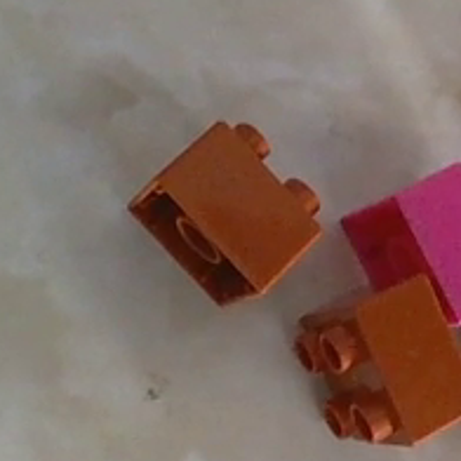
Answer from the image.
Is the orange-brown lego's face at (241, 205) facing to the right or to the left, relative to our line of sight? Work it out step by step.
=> Normal (right, down, forward): [0.25, -0.16, -0.96]
Result: Right
